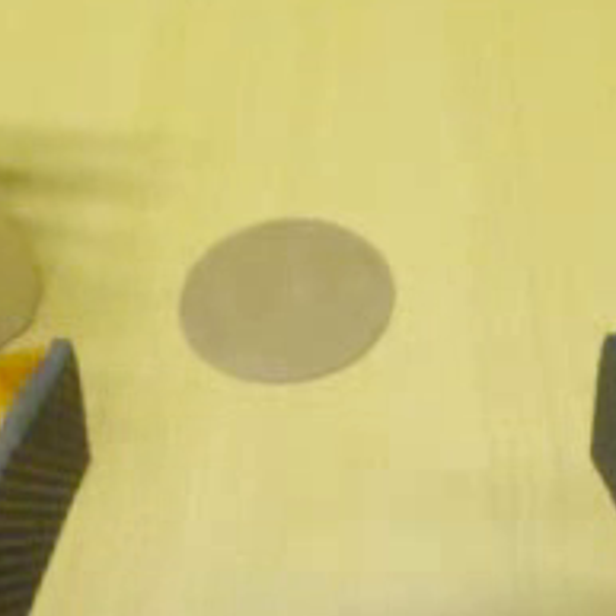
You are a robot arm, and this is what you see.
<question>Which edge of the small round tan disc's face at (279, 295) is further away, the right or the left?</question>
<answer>Left.</answer>
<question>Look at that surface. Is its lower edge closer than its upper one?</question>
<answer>Yep.</answer>
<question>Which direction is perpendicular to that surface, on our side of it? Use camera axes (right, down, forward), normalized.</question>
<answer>x=-0.17, y=-0.50, z=-0.85</answer>
